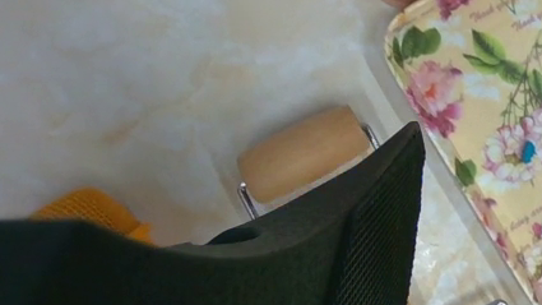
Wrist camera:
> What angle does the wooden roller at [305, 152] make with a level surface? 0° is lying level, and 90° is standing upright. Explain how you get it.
Ends: right [362, 123]; left [243, 184]
Axis, left to right (right, down, forward): [0.88, -0.46, -0.10]
Up: [-0.09, 0.08, -0.99]
Result: 1 deg
